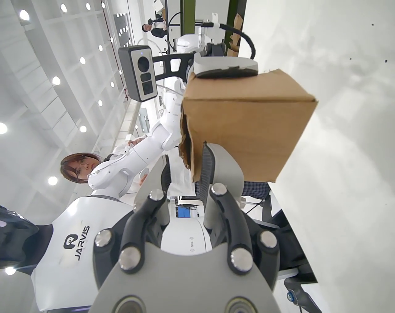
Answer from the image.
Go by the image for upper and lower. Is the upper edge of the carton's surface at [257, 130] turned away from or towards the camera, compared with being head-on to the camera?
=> towards the camera
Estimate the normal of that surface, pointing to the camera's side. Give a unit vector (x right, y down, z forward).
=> x=-0.05, y=0.66, z=-0.75
